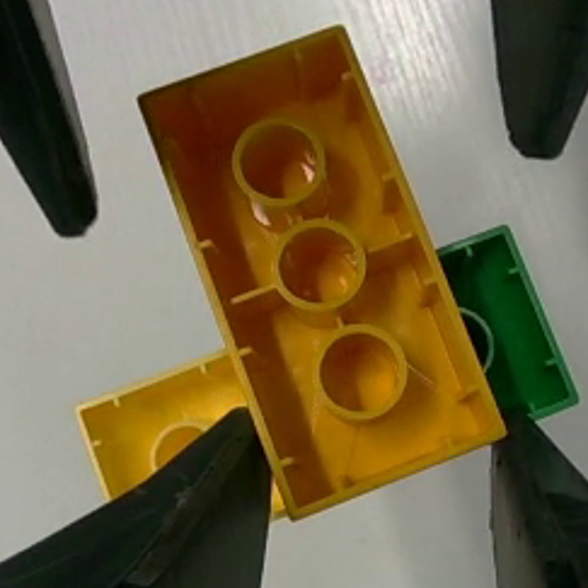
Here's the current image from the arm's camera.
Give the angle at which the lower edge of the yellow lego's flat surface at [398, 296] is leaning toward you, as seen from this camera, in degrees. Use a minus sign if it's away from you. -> 12
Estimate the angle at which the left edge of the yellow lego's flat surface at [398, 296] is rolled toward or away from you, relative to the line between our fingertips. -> 4° toward me
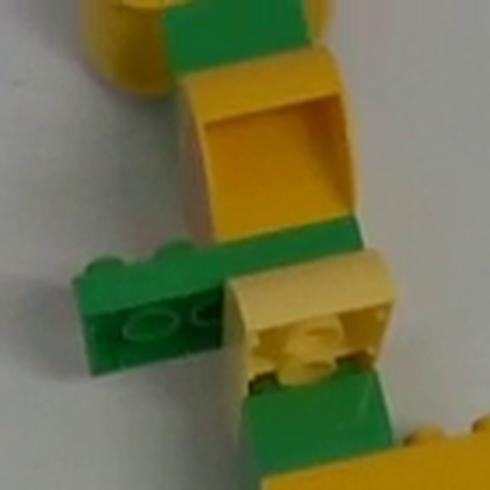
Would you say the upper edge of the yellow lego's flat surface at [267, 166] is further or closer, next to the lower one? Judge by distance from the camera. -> Further
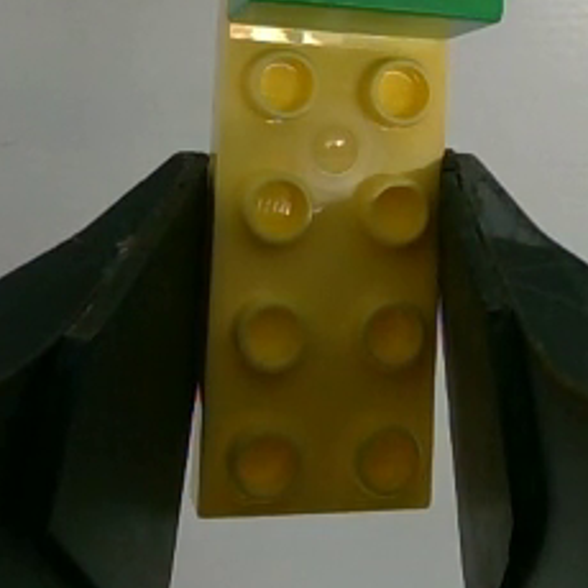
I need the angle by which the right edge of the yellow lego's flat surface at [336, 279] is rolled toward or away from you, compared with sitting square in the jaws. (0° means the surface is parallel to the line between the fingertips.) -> 10° away from me
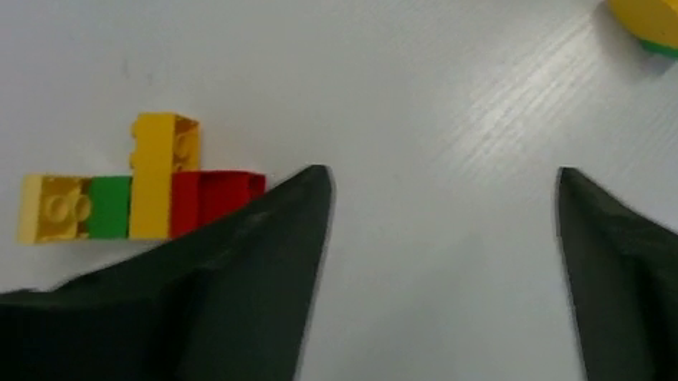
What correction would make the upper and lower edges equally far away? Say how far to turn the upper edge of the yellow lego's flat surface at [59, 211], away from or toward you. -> Turn it 1° toward me
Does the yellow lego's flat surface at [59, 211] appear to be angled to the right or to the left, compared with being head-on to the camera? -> To the right
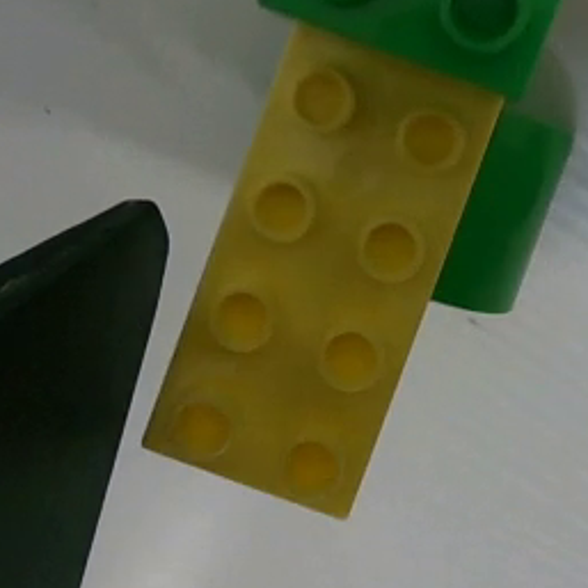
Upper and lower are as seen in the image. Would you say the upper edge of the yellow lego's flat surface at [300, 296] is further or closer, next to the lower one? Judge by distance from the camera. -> Closer
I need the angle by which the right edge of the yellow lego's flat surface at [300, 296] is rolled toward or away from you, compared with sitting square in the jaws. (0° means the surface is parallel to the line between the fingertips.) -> 1° away from me
